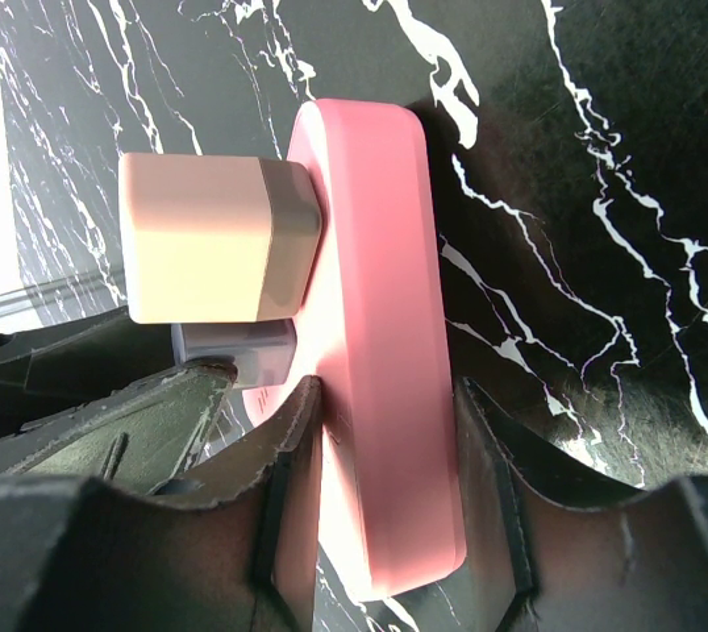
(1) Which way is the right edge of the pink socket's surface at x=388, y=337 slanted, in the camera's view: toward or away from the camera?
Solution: away from the camera
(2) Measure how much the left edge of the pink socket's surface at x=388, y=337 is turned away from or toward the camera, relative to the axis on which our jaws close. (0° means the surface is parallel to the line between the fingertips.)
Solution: 16° toward the camera
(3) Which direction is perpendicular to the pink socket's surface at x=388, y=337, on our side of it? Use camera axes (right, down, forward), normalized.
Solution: [0.18, -0.01, -0.98]
